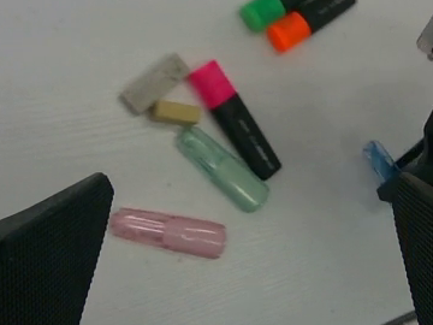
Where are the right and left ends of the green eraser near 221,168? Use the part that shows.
261,206 and 181,129

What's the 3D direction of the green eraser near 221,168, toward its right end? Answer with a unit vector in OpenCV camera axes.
x=0.71, y=0.69, z=0.13

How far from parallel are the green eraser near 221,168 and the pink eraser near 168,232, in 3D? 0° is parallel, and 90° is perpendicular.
30°

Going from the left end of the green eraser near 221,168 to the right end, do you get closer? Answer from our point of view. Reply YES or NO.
NO

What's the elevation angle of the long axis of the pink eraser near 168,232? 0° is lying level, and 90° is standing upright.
3°

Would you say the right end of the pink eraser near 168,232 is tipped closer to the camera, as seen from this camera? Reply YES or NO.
NO

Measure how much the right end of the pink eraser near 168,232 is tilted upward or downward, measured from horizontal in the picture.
11° down

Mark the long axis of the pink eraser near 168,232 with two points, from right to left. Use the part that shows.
225,243 and 109,220

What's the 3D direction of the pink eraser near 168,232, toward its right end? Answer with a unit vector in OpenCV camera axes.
x=0.93, y=0.25, z=0.26

